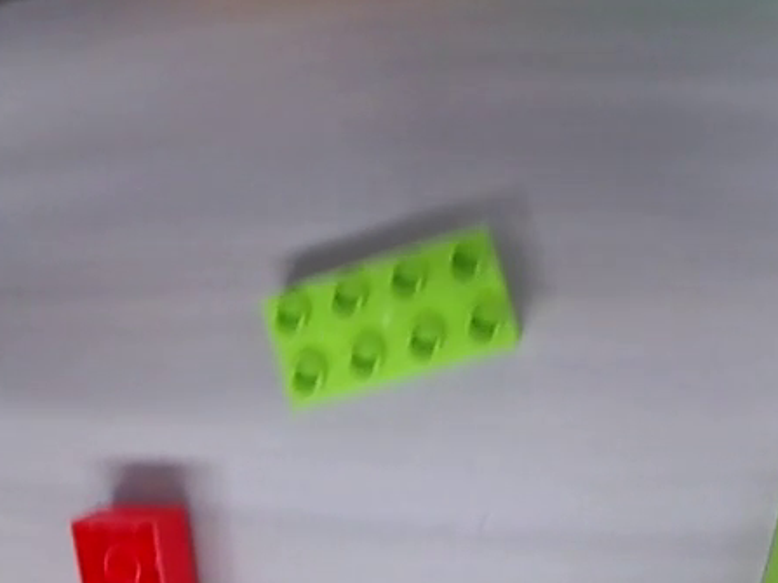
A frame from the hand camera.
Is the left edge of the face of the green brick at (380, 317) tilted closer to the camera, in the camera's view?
No.
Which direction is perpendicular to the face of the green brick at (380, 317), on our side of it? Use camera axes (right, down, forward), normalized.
(-0.19, -0.01, -0.98)
